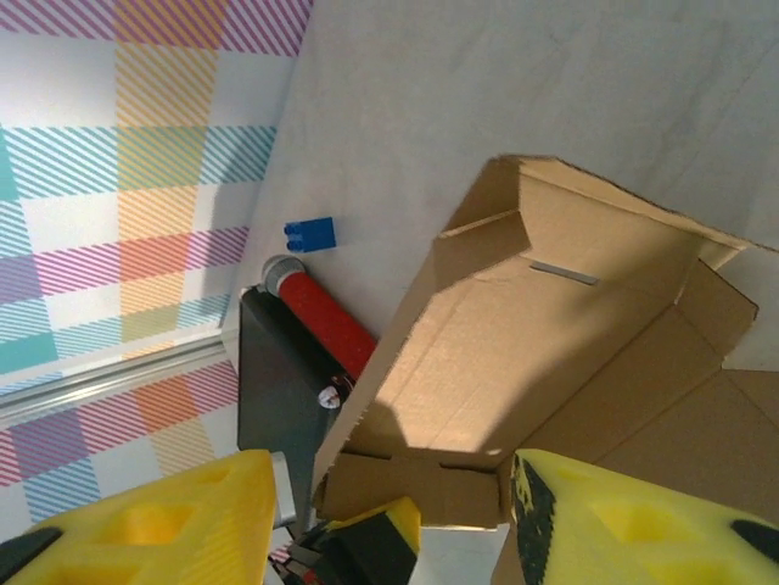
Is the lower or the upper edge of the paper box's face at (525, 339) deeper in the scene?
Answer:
The lower edge
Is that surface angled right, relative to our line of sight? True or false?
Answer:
True
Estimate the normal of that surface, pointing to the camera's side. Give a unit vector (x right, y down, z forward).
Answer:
x=0.11, y=0.70, z=-0.71
